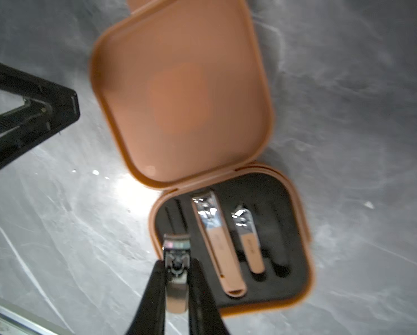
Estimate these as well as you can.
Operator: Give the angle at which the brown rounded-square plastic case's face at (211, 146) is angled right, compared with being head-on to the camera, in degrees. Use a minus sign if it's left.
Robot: 4
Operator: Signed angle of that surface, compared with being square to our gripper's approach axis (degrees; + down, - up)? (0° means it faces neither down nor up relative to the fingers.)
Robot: -15
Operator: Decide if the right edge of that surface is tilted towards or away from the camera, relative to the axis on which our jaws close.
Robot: towards
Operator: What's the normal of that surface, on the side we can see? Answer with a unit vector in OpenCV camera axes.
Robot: x=0.05, y=0.21, z=-0.98
